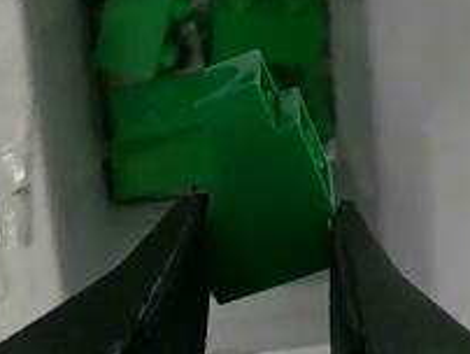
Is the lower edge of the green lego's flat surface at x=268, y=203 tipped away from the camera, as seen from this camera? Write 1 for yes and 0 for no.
1
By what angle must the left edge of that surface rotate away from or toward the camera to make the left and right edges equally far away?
Turn it 2° away from the camera.
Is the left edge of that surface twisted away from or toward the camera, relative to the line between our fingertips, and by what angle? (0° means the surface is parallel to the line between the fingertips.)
5° toward the camera.
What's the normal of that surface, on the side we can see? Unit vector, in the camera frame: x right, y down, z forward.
x=0.00, y=0.34, z=-0.94
